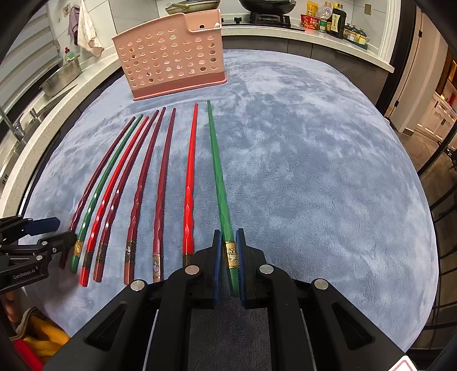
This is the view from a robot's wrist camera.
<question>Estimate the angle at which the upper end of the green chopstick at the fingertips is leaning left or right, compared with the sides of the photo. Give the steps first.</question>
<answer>Ends: upper (x=208, y=100); lower (x=237, y=297)
Result: Left by 9°.</answer>
